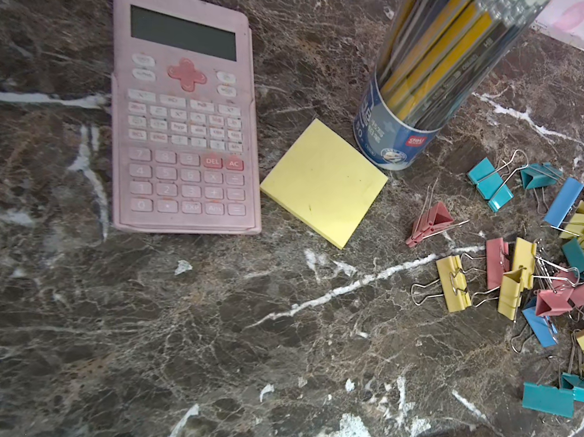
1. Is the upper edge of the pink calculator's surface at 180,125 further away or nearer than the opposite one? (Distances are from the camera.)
Further away
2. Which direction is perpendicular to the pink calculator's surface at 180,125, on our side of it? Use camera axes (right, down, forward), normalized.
x=0.06, y=-0.29, z=-0.95
